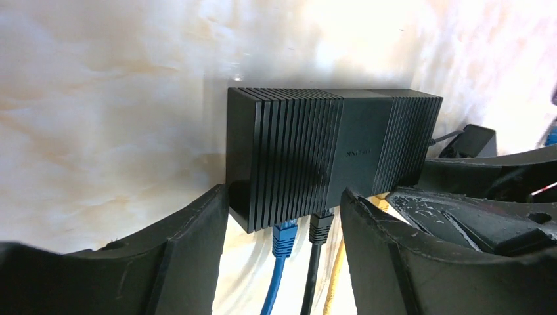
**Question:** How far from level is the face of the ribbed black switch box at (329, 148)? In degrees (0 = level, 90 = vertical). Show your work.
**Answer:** Normal (right, down, forward): x=0.52, y=0.34, z=-0.78
Up: x=0.51, y=0.36, z=-0.78
Result: 1 deg

